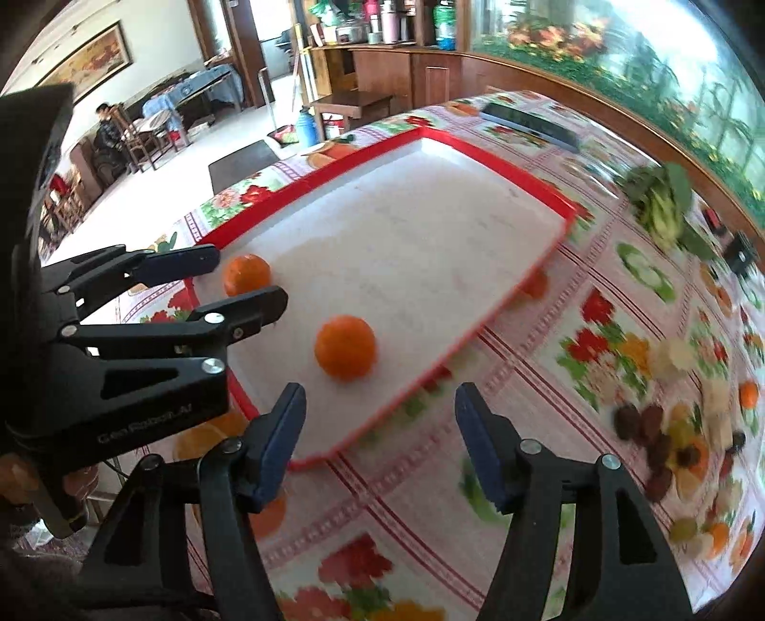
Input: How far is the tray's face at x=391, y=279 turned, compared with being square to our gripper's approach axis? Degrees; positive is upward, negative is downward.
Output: 45
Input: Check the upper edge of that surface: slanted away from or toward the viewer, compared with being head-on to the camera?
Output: away from the viewer
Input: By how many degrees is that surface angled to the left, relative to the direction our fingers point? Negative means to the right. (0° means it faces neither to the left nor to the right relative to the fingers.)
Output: 6
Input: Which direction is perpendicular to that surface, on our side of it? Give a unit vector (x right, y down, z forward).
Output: x=-0.06, y=-0.52, z=-0.85
